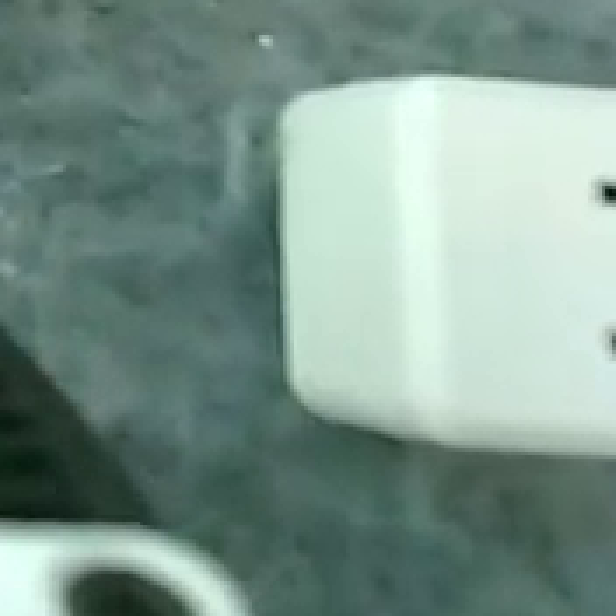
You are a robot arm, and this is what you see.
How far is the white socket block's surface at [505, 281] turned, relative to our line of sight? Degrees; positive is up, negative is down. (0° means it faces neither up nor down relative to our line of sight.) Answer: 4
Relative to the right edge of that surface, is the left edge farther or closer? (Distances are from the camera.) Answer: Closer
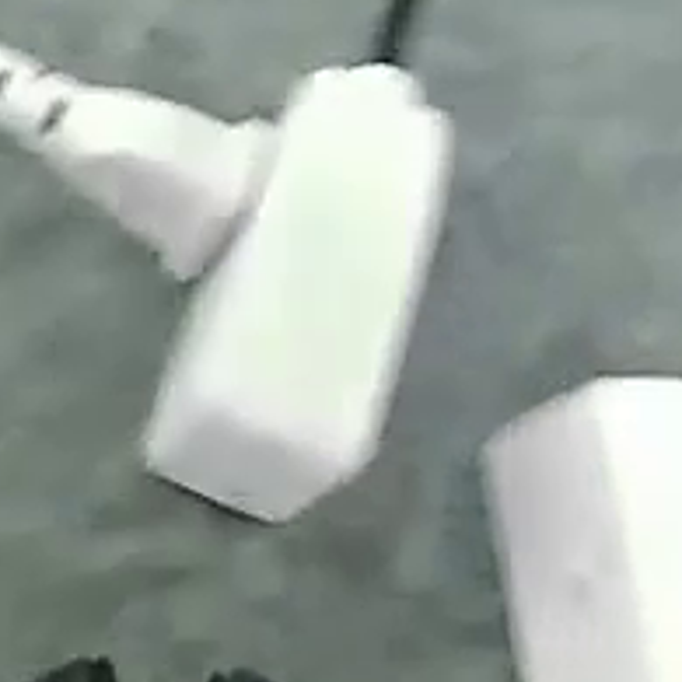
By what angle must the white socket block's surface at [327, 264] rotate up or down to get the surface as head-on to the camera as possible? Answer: Turn it down by 8°
